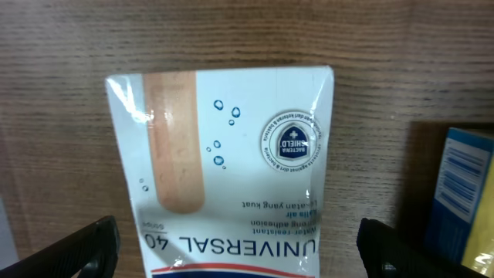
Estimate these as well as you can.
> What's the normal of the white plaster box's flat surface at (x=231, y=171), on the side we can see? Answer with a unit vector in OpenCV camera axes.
(-0.06, 0.24, -0.97)
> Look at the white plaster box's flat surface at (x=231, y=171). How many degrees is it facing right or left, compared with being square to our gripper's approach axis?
4 deg left
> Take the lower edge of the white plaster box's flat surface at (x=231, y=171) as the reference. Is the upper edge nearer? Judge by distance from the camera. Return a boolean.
true
